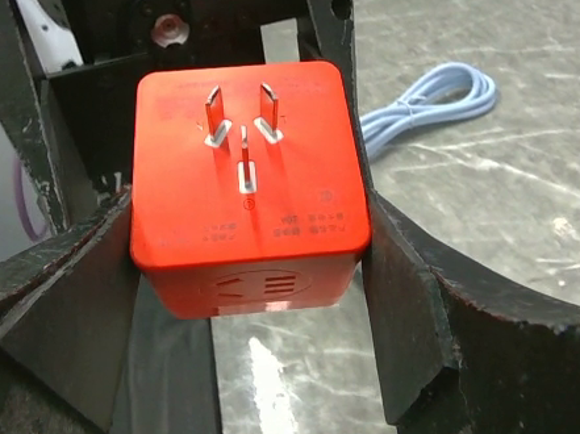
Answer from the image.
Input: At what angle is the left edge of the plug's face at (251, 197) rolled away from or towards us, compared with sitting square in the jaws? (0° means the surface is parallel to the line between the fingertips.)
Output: 0 degrees.
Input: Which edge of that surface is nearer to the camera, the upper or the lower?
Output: The lower edge.
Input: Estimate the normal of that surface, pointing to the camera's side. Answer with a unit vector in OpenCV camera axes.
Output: [0.03, -0.39, -0.92]
